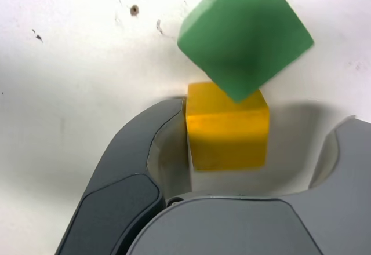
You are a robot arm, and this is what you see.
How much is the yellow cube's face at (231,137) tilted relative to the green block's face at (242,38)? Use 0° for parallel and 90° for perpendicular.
13°.
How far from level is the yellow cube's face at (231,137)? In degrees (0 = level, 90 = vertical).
13°.
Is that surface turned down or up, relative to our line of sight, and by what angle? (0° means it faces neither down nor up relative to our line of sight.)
Down by 25°.
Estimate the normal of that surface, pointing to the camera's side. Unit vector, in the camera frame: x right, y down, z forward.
(-0.04, 0.38, -0.92)
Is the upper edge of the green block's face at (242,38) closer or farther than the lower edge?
Closer.
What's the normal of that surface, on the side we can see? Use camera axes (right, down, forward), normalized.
(-0.04, 0.58, -0.82)
